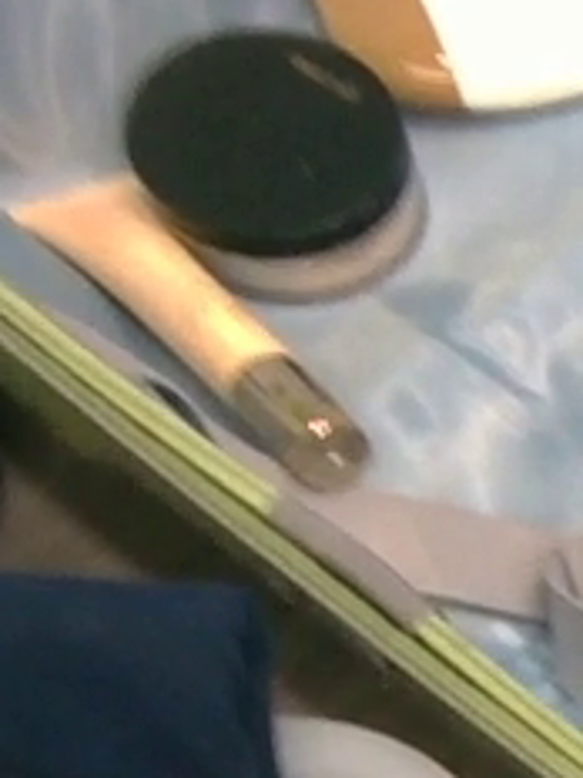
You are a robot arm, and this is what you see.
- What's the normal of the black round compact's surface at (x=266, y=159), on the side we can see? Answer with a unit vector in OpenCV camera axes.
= x=-0.20, y=-0.53, z=-0.82
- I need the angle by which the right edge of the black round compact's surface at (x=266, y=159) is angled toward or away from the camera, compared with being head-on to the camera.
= toward by 14°
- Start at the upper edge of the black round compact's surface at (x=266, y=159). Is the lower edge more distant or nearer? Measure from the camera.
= nearer
